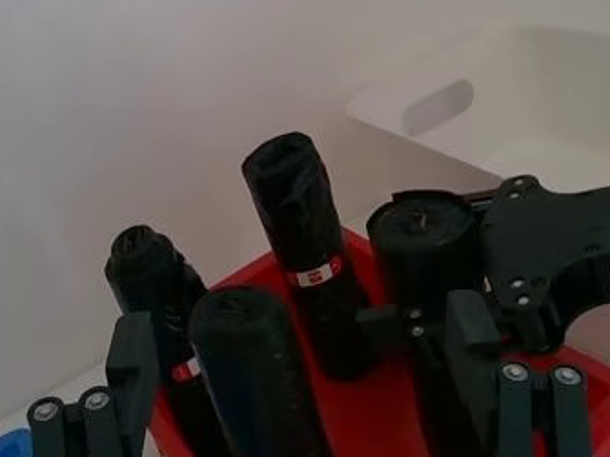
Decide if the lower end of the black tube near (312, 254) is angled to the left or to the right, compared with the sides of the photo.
to the right
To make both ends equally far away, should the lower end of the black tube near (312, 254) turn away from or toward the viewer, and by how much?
turn it 34 degrees toward the viewer
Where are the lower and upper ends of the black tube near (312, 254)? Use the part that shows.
(356, 377) and (271, 138)
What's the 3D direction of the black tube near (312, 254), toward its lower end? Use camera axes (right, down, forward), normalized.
x=0.29, y=0.81, z=0.51
